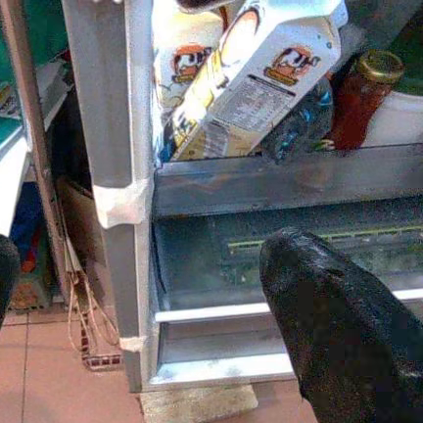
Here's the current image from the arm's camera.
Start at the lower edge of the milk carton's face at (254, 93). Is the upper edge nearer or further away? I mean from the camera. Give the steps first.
Normal (right, down, forward): (0.09, 0.79, -0.61)
Result: nearer

